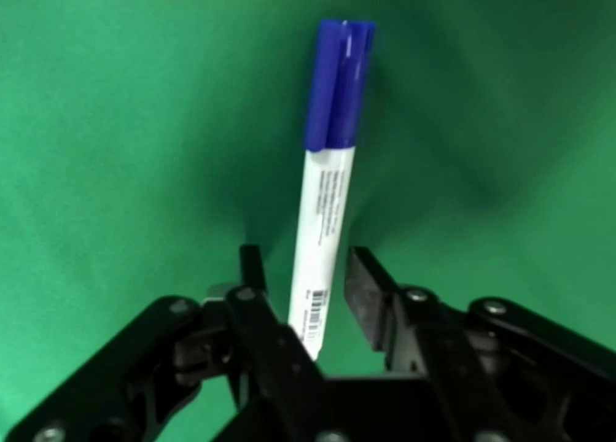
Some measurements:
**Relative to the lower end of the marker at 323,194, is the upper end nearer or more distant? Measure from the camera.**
nearer

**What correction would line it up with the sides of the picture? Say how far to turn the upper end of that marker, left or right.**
turn it 8° left

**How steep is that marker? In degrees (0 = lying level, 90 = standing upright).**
0°

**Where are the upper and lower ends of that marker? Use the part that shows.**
347,20 and 301,357

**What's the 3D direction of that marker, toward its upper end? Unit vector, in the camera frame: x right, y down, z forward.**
(0.10, -0.88, -0.46)

